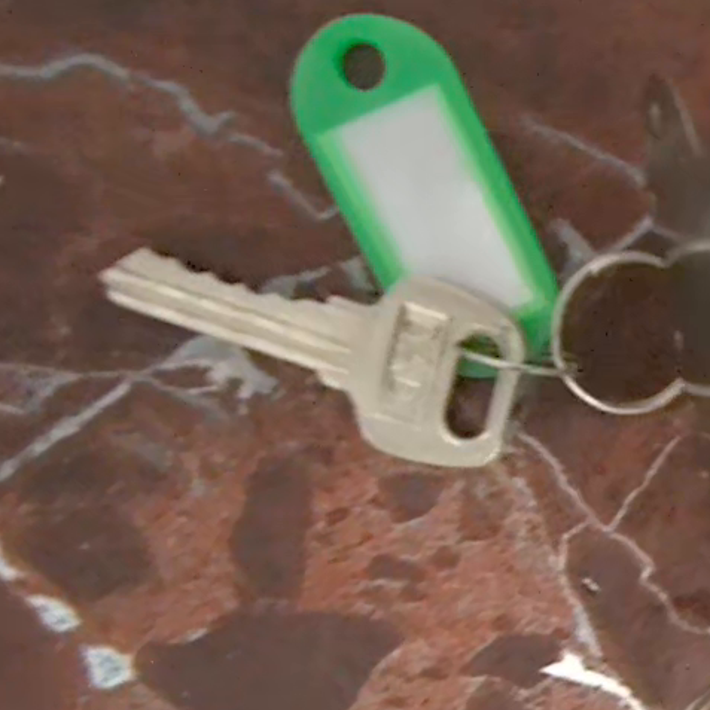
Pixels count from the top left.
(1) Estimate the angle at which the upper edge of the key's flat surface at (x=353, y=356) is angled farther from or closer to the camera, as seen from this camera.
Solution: 5° closer to the camera
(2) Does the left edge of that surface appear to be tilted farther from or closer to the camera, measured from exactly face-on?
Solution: Farther from the camera
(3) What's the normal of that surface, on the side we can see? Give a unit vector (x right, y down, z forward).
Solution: (-0.32, 0.08, -0.94)
